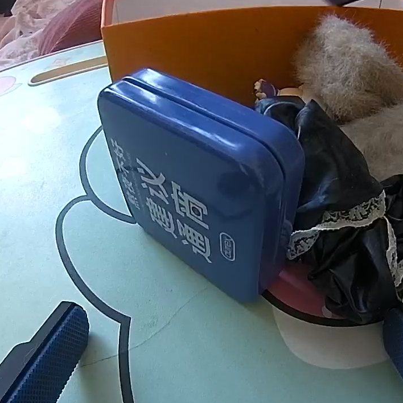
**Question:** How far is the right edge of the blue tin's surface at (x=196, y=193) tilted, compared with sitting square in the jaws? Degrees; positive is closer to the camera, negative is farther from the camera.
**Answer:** 38

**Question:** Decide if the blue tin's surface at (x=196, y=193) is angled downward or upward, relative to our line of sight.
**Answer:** Down.

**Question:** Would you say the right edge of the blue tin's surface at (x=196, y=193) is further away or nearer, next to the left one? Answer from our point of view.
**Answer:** Nearer.

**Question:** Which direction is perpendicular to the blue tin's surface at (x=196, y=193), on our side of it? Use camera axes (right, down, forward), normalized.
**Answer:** [-0.66, 0.56, -0.51]

